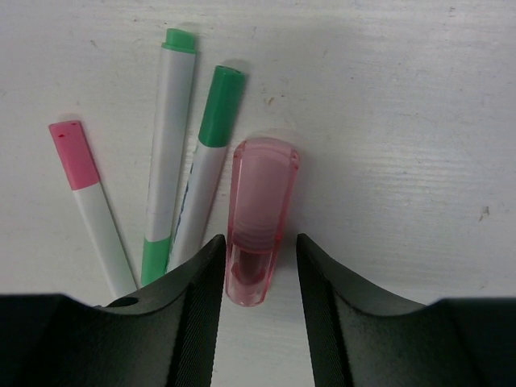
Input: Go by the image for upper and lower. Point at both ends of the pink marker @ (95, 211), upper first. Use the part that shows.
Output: (63, 121) and (126, 294)
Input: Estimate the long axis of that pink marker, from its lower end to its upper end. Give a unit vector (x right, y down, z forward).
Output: (-0.14, -0.92, -0.36)
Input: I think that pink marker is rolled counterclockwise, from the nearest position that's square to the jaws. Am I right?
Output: Yes
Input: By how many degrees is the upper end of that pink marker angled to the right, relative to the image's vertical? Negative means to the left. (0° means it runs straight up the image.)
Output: -20
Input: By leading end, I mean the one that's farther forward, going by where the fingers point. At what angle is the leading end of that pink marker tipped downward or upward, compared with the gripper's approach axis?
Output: 62° up
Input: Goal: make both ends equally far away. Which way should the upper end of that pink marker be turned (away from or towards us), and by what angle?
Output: Turn it 19° away from us
